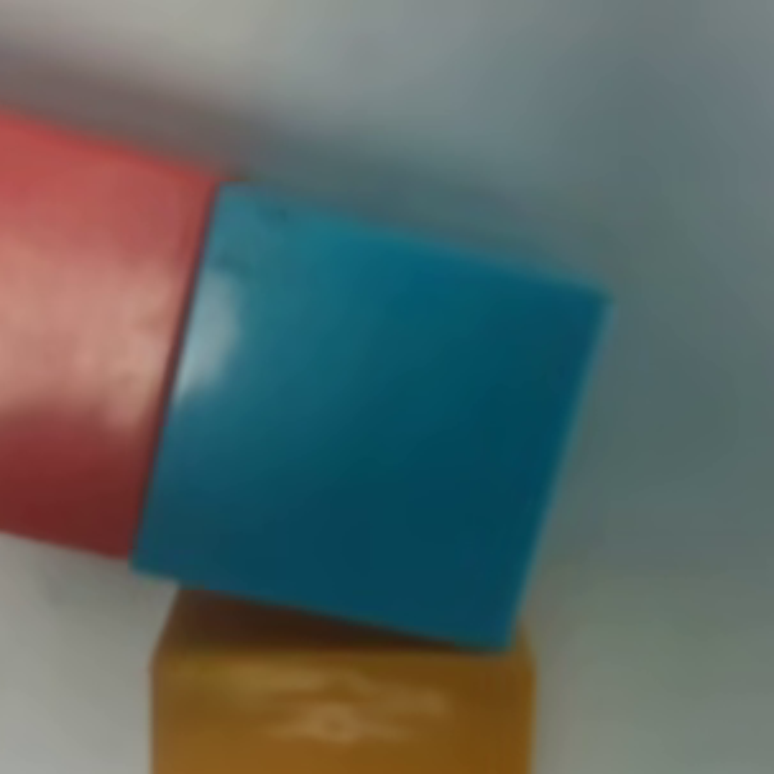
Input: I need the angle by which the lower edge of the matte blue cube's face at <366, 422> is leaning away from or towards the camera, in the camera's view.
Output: away by 8°
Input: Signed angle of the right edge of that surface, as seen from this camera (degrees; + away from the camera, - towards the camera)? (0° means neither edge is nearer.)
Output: 2
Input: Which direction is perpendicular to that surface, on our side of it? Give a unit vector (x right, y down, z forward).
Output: x=0.04, y=0.12, z=-0.99
